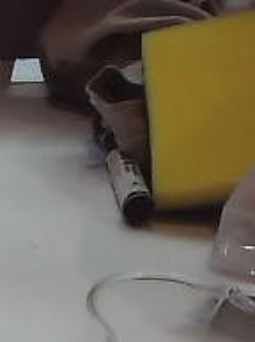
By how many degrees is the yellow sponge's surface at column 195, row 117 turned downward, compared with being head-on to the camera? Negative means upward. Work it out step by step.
Normal (right, down, forward): [-0.09, -0.43, -0.90]
Result: -28
